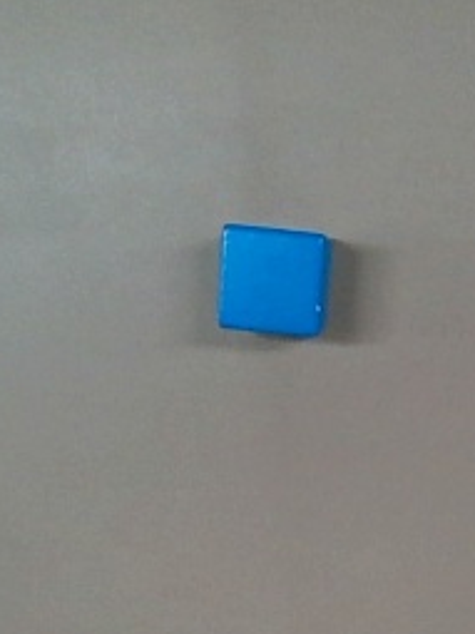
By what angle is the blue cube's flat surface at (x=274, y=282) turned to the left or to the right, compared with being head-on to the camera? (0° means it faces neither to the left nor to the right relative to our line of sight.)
9 degrees left
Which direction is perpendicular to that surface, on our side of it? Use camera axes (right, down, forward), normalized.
(-0.19, 0.02, -0.98)
